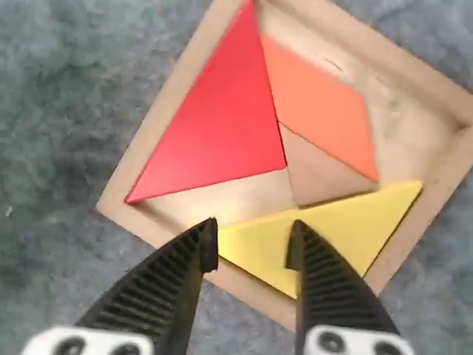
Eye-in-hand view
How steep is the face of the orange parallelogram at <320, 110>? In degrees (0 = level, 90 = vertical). 2 degrees.
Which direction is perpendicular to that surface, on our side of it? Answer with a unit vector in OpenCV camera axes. (0.00, 0.12, -0.99)
